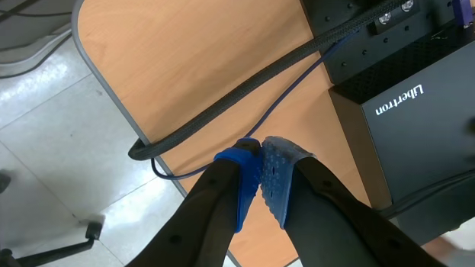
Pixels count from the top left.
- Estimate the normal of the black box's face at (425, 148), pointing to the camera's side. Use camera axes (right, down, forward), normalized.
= [0.20, 0.34, -0.92]
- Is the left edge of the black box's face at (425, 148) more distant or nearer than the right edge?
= Nearer.
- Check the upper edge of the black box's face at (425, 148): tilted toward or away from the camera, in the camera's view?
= Toward the camera.
